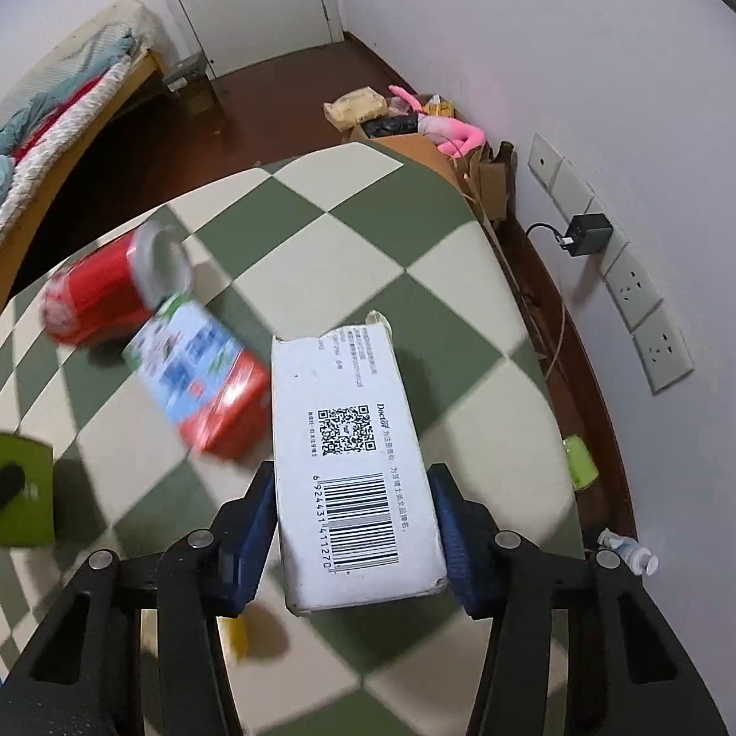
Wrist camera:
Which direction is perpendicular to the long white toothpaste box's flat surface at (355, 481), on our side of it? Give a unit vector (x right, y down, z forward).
[-0.01, -0.52, -0.85]
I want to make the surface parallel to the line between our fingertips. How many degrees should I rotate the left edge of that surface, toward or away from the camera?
turn it 3° toward the camera
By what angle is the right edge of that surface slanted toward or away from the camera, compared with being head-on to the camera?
3° toward the camera
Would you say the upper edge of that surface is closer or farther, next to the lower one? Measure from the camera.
farther
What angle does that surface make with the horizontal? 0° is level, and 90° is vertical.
11°
